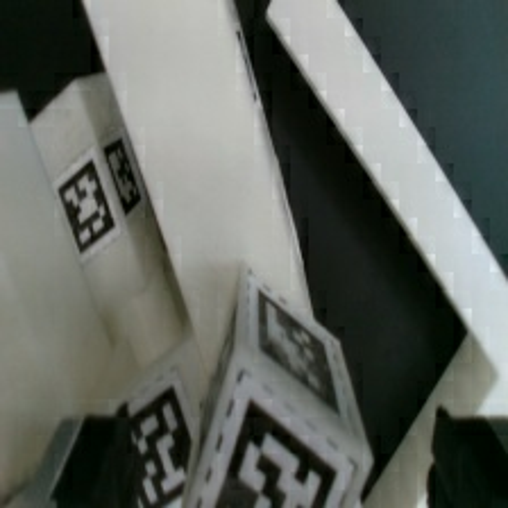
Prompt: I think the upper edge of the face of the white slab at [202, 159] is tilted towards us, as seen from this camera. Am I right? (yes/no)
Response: yes

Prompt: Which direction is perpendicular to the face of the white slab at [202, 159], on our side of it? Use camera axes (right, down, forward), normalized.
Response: (-0.04, 0.29, -0.96)

